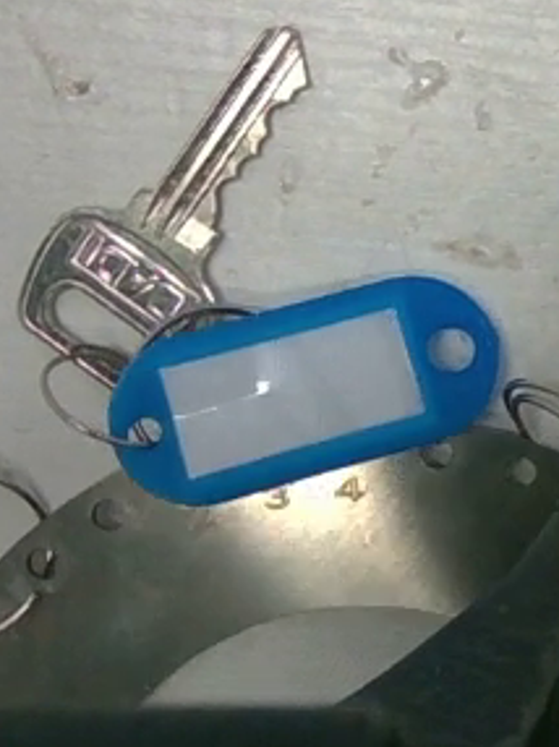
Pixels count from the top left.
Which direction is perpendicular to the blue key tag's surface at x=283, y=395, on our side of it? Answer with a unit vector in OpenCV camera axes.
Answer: x=-0.26, y=0.05, z=-0.97
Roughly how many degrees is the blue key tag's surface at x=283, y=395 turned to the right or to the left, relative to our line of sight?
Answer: 15° to the left.
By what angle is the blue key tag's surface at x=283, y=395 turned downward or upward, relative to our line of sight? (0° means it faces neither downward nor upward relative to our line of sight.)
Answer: 4° downward.
